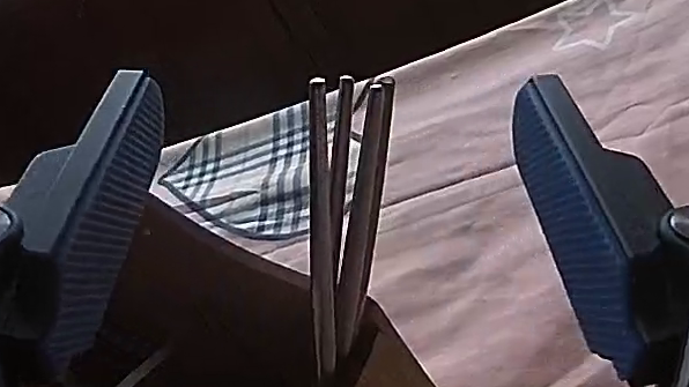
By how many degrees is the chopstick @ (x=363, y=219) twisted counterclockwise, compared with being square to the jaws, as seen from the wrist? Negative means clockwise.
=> -5
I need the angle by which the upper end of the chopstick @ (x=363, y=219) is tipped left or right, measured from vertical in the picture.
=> Right by 9 degrees.
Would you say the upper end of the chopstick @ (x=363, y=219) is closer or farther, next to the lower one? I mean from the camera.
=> Closer.
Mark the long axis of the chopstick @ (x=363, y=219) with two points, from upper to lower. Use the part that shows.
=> (x=383, y=77) and (x=340, y=359)
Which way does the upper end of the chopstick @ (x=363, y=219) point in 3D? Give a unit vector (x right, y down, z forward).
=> (0.10, -0.81, -0.58)
